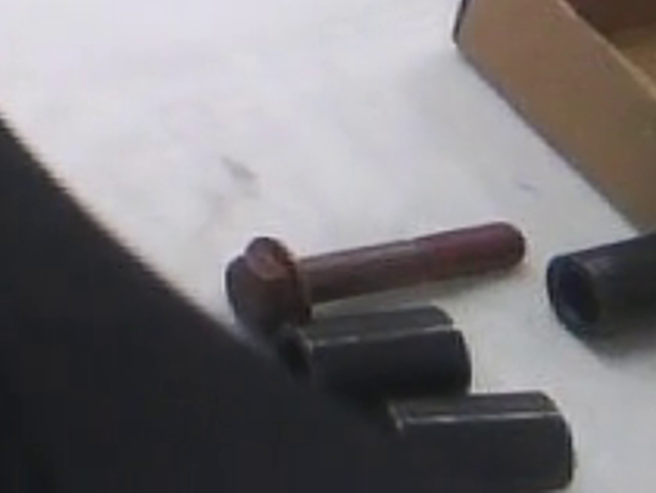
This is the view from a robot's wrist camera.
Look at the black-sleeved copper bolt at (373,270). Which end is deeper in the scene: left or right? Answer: right
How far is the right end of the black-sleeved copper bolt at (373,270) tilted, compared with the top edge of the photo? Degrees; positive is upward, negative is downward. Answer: 10
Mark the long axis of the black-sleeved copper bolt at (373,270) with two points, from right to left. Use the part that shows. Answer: (524,242) and (228,295)
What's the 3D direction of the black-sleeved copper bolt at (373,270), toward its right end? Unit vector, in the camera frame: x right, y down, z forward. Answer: x=0.76, y=-0.18, z=0.63
